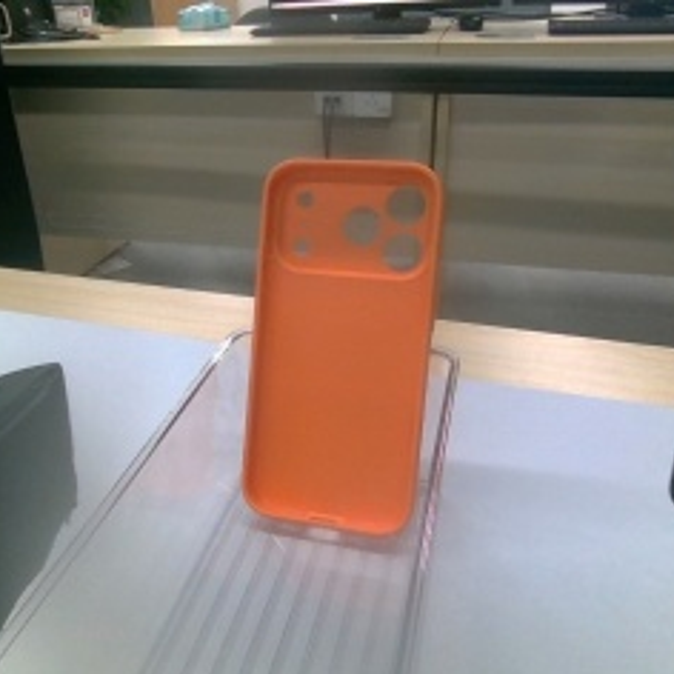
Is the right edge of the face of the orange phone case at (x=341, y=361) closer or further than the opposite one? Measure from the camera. closer
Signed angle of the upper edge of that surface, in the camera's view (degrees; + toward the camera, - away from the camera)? 3
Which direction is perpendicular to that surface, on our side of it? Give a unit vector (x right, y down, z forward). (-0.21, 0.02, -0.98)
